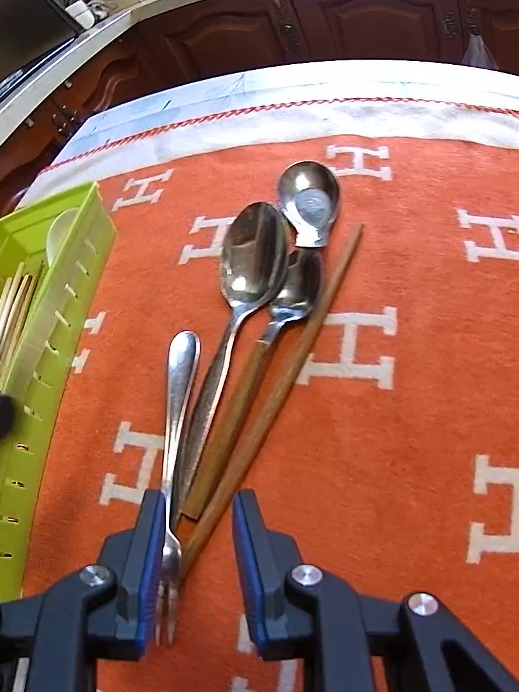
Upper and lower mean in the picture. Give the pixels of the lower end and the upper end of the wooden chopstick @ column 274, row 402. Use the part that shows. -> column 175, row 575 and column 361, row 224
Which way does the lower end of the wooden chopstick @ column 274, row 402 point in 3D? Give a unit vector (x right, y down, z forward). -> [-0.46, 0.82, -0.35]
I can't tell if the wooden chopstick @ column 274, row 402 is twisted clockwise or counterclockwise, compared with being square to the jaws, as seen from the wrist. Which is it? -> Clockwise
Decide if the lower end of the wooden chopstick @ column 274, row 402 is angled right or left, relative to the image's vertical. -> Left
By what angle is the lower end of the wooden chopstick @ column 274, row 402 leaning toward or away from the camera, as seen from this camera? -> 19° toward
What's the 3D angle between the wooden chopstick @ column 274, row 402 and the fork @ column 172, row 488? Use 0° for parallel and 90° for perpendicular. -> 31°
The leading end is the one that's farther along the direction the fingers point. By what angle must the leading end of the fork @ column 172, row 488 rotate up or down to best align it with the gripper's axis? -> Turn it 52° down
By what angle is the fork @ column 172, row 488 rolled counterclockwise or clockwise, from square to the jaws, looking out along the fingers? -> 2° clockwise
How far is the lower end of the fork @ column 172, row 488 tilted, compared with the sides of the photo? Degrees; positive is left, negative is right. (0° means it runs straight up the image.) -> 2
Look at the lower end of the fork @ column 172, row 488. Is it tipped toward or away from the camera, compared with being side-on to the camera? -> Toward
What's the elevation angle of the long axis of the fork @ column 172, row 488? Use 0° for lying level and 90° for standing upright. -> 1°
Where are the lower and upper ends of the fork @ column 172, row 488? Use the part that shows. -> column 167, row 644 and column 180, row 330
